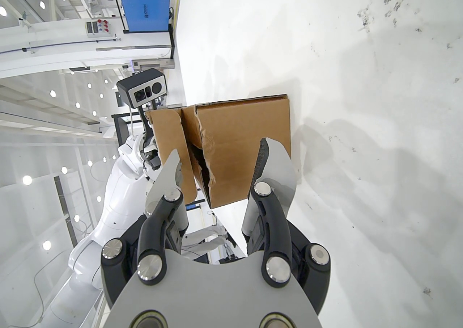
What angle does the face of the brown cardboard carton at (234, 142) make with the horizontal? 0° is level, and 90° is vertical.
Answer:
85 deg
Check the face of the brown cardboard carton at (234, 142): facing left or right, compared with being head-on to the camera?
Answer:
right
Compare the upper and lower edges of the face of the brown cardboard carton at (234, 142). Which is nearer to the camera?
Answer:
upper
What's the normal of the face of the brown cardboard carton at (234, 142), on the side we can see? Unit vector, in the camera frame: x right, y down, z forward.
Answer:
x=0.30, y=0.29, z=-0.91
